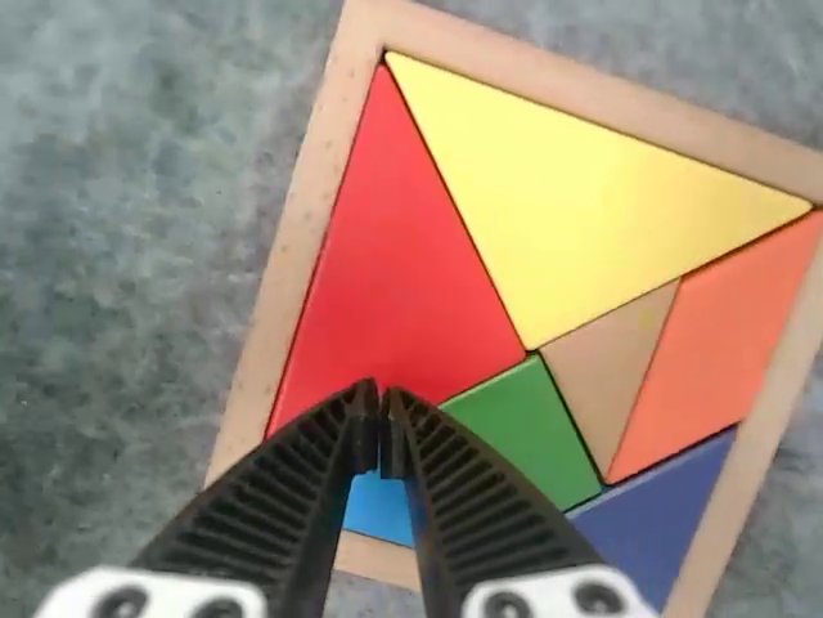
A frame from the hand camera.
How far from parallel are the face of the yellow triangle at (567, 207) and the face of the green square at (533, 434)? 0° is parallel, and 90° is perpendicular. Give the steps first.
Normal (right, down, forward): x=0.04, y=0.13, z=-0.99
Other normal: x=0.01, y=0.16, z=-0.99
Result: 2 degrees

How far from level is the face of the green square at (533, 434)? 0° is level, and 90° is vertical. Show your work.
Normal (right, down, forward): x=0.01, y=0.16, z=-0.99
Up: x=-0.03, y=0.12, z=-0.99
Result: 3 degrees

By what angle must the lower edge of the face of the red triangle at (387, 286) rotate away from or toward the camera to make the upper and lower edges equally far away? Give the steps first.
Normal (right, down, forward): x=-0.01, y=0.16, z=-0.99
Result: turn it 7 degrees toward the camera

